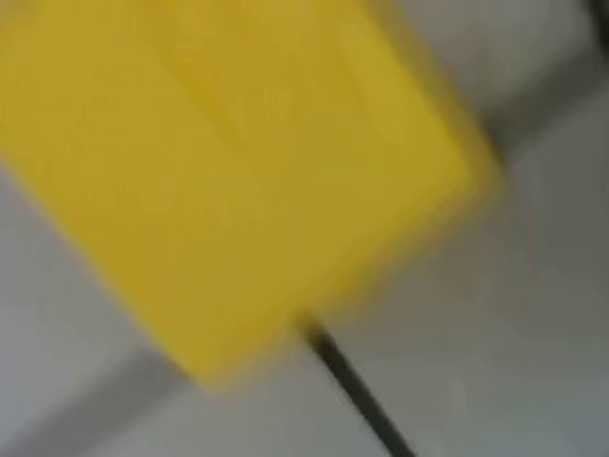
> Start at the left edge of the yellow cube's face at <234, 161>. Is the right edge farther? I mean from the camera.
No
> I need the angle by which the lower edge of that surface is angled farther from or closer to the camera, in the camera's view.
Farther by 8°
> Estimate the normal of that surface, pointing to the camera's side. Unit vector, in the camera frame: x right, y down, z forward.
[-0.21, 0.17, -0.96]
